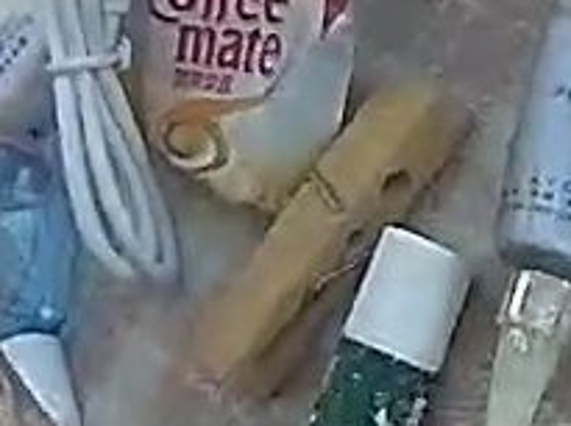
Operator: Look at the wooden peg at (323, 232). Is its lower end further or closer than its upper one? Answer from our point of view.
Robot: further
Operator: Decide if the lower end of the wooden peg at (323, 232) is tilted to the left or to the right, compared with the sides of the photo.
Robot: to the left
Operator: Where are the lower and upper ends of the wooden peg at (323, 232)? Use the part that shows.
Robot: (205, 382) and (444, 84)
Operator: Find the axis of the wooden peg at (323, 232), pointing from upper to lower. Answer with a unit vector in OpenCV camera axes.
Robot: x=-0.63, y=0.76, z=0.15
